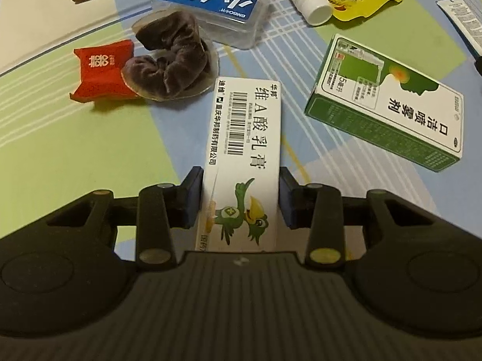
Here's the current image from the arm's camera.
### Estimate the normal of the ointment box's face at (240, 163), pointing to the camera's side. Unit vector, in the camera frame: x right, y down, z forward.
x=0.04, y=-0.25, z=-0.97

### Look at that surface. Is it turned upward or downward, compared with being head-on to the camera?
Upward

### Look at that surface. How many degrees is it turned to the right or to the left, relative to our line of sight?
To the right by 2 degrees

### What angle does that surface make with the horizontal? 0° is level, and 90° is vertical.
2 degrees

